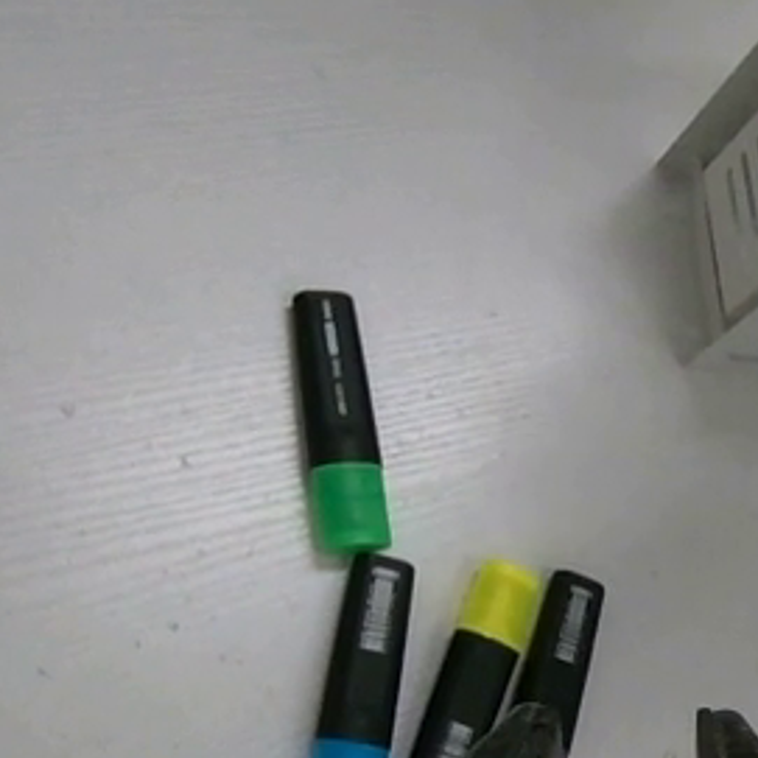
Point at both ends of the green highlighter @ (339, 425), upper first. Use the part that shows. (324, 290) and (354, 554)
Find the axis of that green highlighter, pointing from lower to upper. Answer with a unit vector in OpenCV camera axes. [-0.09, -0.92, 0.37]
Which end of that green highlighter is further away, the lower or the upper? Upper.
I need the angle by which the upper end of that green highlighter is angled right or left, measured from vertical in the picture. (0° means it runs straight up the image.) 6 degrees left.
